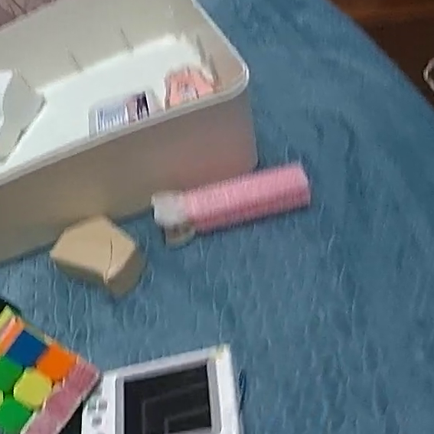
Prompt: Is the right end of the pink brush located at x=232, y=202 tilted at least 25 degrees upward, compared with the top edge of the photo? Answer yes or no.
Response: no

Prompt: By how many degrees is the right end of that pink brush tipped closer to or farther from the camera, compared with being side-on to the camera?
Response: 4 degrees farther from the camera

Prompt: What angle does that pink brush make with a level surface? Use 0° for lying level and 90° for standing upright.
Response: 2 degrees

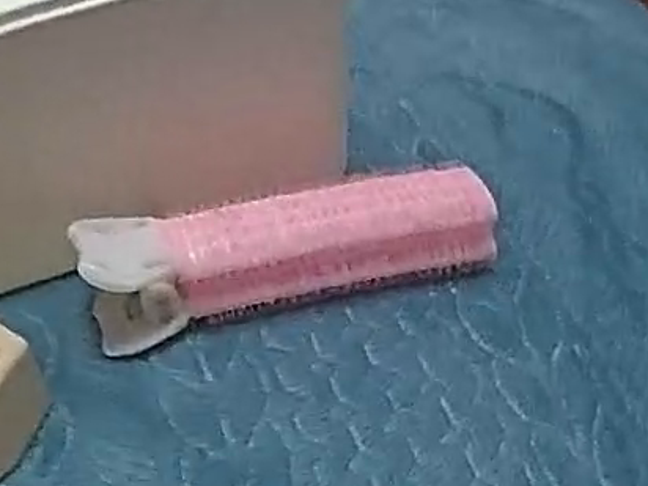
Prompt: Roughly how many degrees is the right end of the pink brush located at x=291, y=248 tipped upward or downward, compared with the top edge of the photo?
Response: 11 degrees upward

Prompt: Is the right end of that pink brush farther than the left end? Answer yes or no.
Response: yes

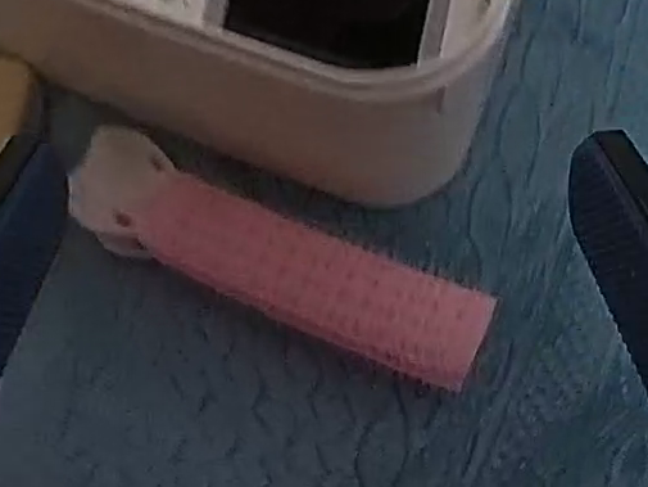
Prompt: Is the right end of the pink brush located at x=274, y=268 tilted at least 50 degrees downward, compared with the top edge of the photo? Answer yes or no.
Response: no

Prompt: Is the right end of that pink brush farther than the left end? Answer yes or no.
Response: no

